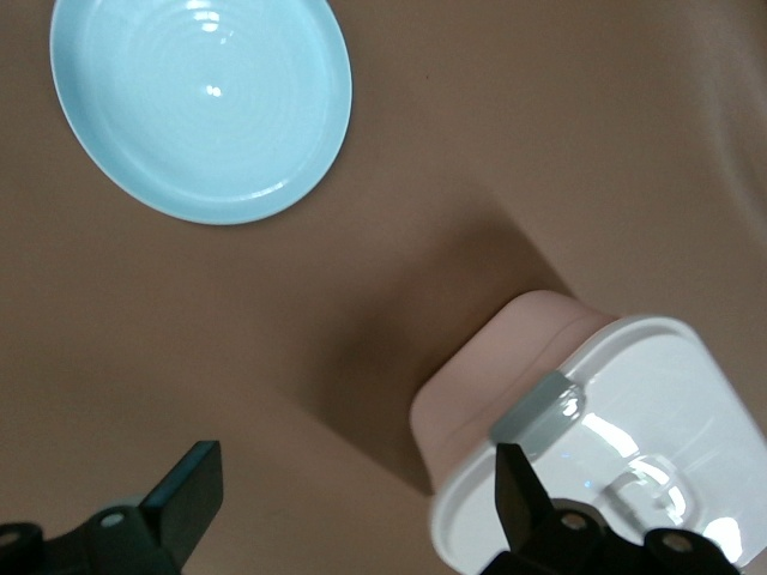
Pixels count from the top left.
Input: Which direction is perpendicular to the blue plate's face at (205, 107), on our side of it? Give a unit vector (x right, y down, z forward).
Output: x=0.25, y=0.30, z=-0.92
